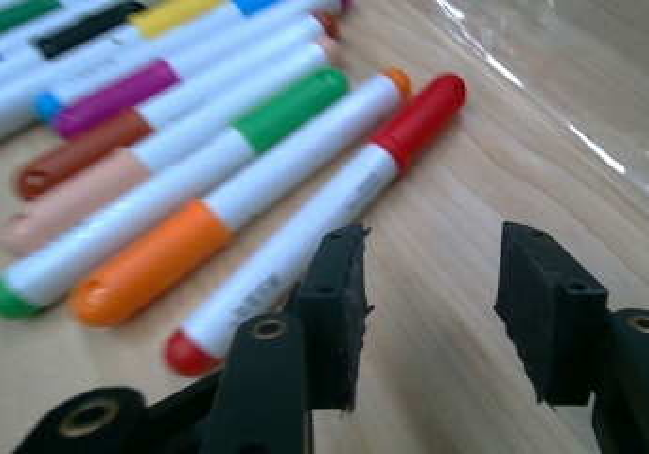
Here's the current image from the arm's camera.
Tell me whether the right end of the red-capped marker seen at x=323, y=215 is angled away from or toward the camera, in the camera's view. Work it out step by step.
Ends: right x=461, y=79; left x=171, y=366
Axis, left to right (right, down, forward): (0.67, -0.69, 0.27)
Result: Away from the camera
